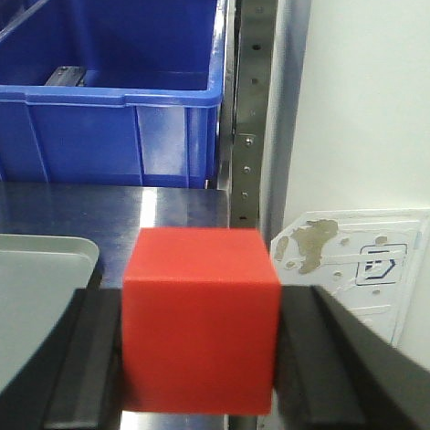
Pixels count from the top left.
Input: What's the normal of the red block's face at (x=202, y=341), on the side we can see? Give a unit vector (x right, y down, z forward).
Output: (0.12, 0.29, -0.95)
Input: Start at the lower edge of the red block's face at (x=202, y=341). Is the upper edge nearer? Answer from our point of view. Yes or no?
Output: Yes.
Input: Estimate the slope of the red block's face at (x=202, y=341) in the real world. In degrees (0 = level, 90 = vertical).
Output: 74°.
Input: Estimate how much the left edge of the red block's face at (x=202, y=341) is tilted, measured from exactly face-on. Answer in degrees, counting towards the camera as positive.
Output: 6
